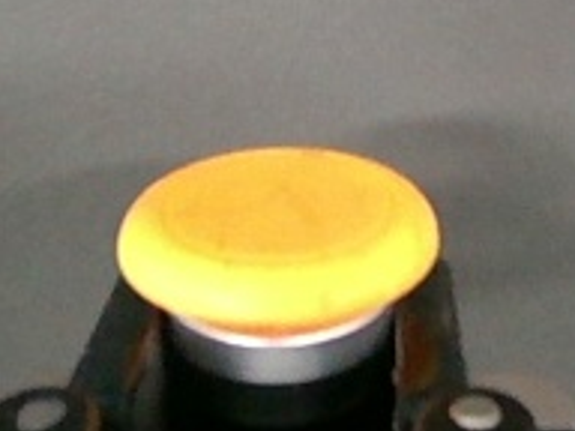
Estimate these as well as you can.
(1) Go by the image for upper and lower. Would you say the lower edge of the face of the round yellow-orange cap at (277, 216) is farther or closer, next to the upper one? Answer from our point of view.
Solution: closer
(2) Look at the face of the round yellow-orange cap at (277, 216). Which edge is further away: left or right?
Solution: left
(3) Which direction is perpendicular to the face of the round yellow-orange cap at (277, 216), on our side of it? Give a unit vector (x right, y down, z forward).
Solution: [-0.09, -0.84, -0.53]
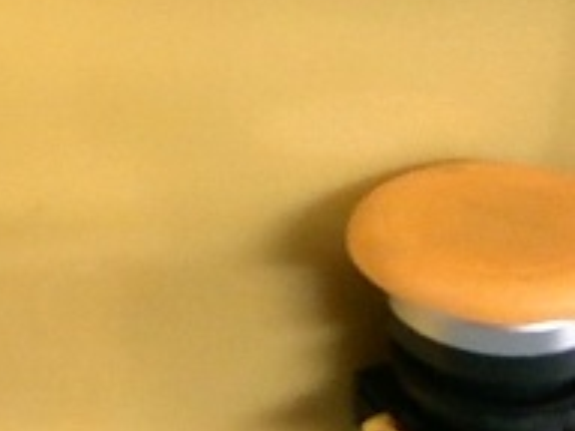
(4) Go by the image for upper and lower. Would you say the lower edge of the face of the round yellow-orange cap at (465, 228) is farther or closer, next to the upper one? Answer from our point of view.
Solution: closer
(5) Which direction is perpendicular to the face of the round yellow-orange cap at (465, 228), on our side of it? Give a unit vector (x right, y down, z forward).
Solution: [-0.01, -0.77, -0.64]
